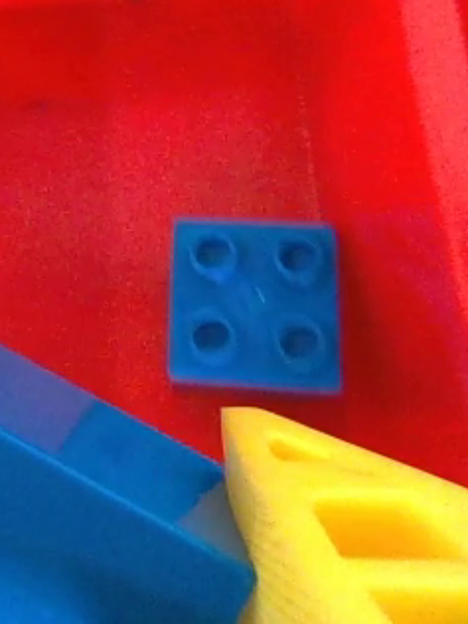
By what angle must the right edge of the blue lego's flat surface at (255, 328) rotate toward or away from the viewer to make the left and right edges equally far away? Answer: Turn it 4 deg toward the viewer.
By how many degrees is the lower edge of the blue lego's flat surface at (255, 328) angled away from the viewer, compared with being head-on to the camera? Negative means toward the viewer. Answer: -6
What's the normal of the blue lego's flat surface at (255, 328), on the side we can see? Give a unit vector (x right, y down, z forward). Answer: x=0.05, y=-0.13, z=-0.99
